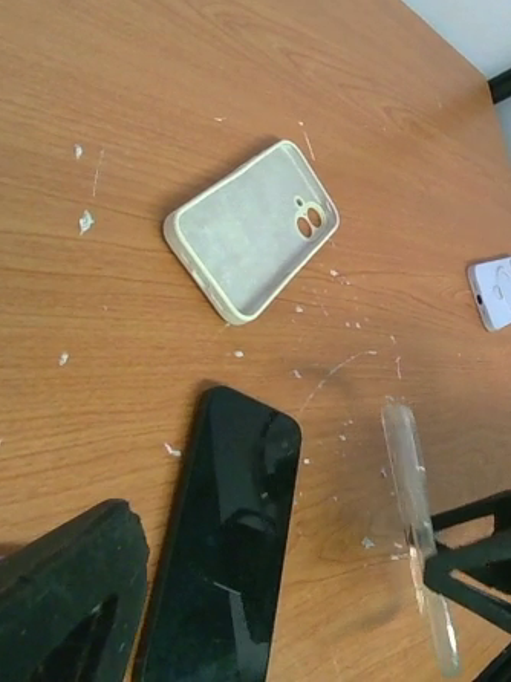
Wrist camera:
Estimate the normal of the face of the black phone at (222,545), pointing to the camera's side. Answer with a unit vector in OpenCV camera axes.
[0.65, -0.23, -0.72]
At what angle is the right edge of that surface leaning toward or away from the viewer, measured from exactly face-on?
away by 38°
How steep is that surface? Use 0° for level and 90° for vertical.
2°
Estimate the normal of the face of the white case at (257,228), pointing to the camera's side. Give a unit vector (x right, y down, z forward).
[0.70, -0.24, -0.68]
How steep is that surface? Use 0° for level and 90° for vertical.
2°
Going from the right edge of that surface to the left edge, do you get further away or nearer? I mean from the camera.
nearer
